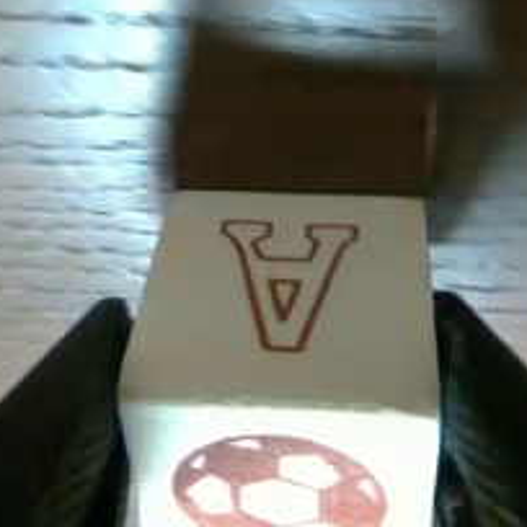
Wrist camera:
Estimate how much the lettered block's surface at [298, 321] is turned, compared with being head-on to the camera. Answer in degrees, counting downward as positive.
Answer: -42
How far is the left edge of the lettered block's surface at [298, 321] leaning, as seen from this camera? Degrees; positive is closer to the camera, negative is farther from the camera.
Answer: -2
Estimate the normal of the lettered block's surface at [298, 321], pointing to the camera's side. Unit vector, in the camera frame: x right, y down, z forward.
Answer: x=-0.05, y=-0.71, z=-0.70
